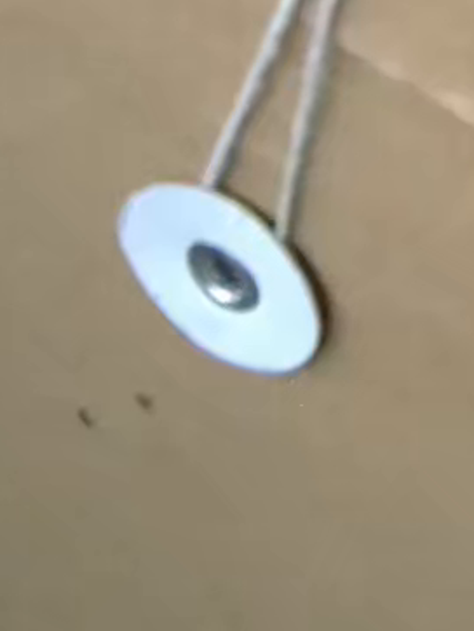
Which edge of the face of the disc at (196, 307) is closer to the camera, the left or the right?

the right edge

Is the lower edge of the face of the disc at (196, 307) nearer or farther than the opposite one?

farther

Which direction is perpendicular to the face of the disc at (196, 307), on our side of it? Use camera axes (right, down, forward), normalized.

(-0.64, 0.64, -0.43)

